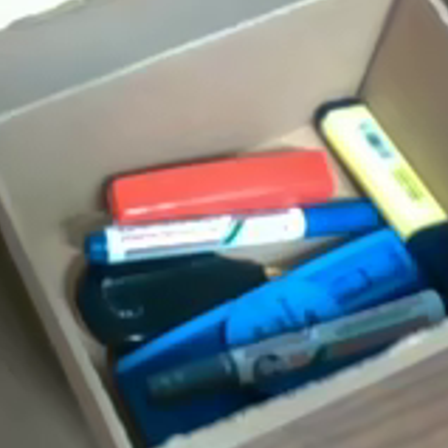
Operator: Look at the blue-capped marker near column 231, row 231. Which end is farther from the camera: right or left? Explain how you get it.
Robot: Ends: right column 381, row 214; left column 85, row 249
Axis, left to right (right, down, forward): [0.93, -0.10, 0.36]
Result: right
